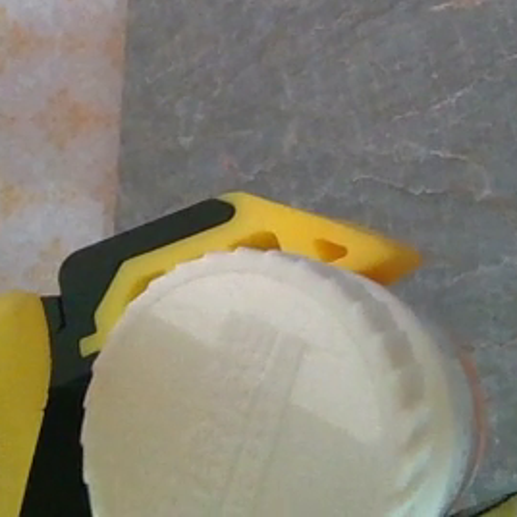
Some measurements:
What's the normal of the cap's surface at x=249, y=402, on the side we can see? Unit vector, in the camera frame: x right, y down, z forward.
(-0.35, -0.09, -0.93)

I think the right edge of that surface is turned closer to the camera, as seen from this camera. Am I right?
Yes.

